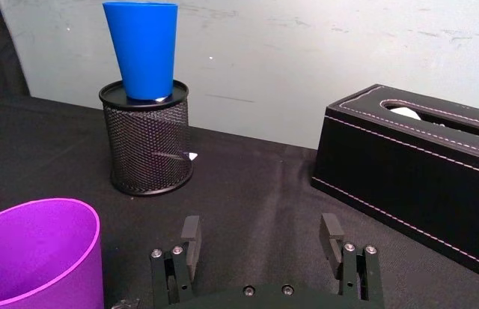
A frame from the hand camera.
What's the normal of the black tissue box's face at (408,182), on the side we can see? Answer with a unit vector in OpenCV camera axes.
x=-0.69, y=0.37, z=-0.63
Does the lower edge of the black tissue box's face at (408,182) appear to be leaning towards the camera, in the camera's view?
No
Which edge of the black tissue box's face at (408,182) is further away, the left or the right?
The left edge
